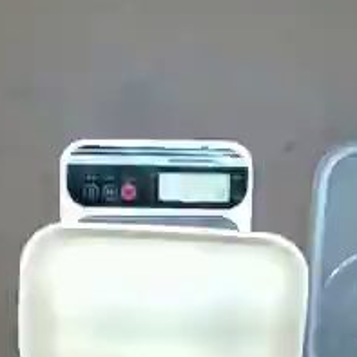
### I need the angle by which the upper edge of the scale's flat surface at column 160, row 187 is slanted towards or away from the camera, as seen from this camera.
3° away from the camera

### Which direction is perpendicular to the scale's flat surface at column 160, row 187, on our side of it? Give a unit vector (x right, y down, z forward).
(0.01, -0.06, -1.00)

